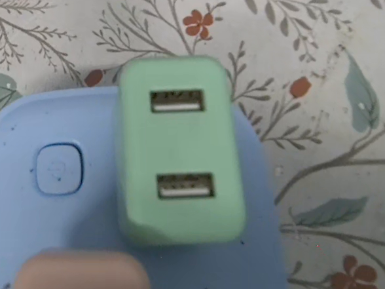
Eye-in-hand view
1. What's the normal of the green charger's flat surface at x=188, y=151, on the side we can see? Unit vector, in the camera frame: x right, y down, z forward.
(0.17, -0.17, -0.97)
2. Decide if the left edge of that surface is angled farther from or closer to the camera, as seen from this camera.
Closer
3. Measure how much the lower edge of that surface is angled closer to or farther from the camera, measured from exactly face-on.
9 degrees closer
